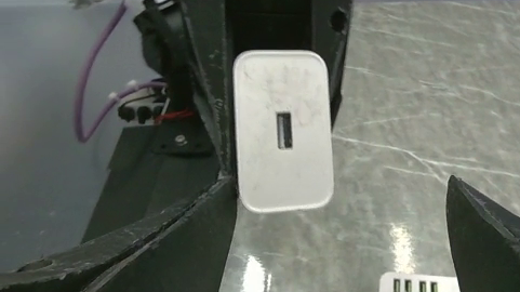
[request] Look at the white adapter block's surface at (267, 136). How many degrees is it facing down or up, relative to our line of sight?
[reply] 4 degrees up
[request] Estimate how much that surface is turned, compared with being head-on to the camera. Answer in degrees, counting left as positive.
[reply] 0
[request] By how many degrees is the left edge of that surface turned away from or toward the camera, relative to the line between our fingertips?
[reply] 13 degrees toward
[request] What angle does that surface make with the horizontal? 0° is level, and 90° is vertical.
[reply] 40 degrees
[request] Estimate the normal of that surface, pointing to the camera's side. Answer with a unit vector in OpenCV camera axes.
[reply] [-0.01, -0.05, -1.00]
